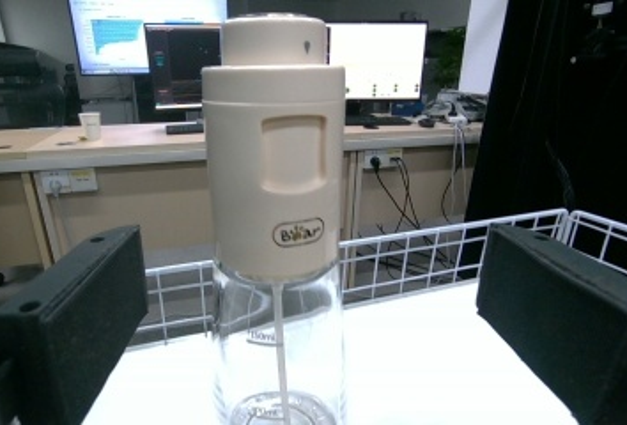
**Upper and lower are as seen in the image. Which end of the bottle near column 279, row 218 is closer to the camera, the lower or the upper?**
The upper end.

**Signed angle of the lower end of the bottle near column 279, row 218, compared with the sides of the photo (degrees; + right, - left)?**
1

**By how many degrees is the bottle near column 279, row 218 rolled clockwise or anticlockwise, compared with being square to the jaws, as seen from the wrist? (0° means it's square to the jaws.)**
Anticlockwise by 1 degree.

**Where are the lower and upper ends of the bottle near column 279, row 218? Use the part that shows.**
column 282, row 424 and column 275, row 15

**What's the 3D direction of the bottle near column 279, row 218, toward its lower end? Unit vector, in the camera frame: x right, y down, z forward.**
x=-0.01, y=0.96, z=0.29

